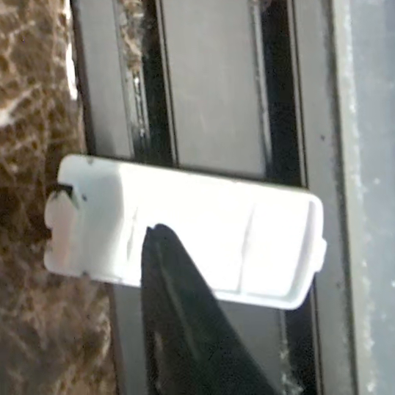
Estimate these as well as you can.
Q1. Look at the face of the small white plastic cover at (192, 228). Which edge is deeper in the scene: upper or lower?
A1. lower

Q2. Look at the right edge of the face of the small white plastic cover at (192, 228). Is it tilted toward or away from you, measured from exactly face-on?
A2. away

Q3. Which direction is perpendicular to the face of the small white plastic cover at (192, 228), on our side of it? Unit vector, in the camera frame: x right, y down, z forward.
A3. (0.33, 0.44, -0.83)

